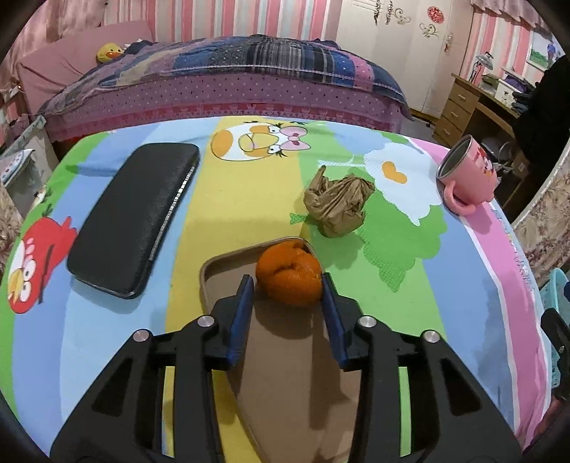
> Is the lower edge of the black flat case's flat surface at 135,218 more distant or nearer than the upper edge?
nearer
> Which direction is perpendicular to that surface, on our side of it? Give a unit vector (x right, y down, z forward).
(0.14, -0.56, -0.82)
